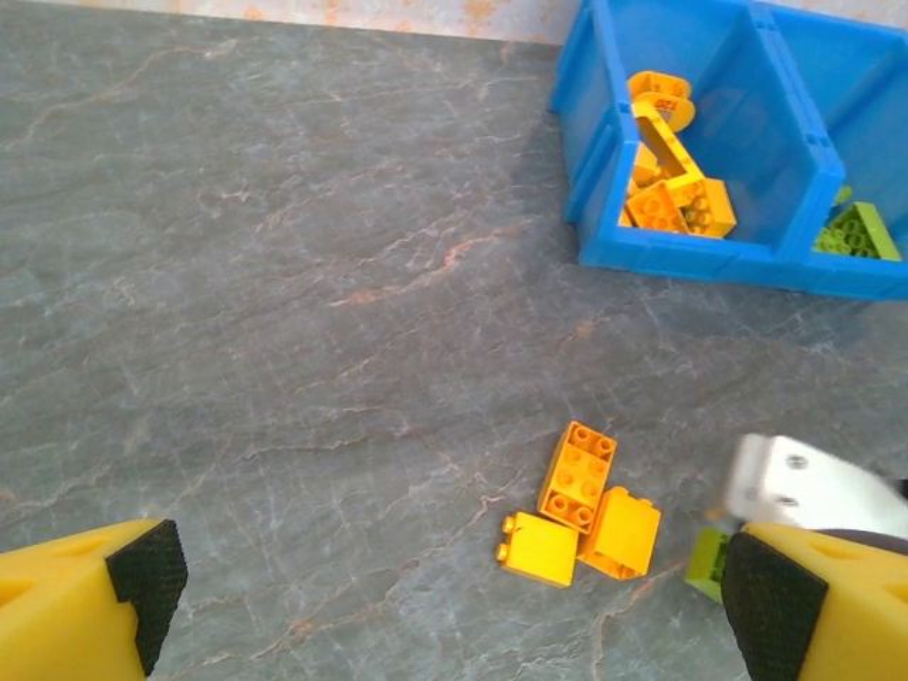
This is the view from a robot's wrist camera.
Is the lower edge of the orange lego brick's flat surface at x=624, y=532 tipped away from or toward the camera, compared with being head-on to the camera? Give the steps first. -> Normal (right, down, forward): [0.16, -0.47, -0.87]
Result: toward the camera
